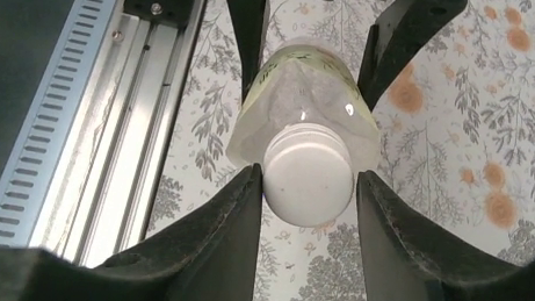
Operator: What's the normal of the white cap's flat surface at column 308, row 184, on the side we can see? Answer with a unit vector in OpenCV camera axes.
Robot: [-0.05, 0.34, -0.94]
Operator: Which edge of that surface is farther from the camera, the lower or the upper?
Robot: the lower edge
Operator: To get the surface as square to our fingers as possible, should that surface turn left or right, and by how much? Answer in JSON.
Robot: {"turn": "left", "degrees": 3}
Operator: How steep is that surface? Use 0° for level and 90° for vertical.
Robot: 41 degrees
